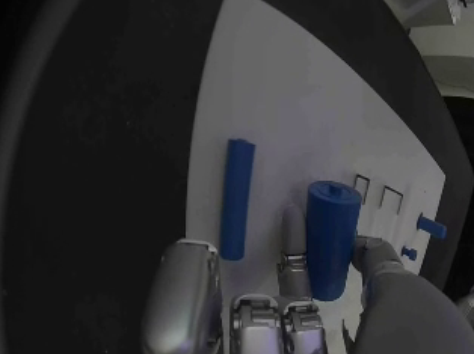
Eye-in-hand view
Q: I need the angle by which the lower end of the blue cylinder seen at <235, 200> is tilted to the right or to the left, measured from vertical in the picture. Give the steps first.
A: Ends: lower <230, 260>; upper <244, 139>
Result: 7° left
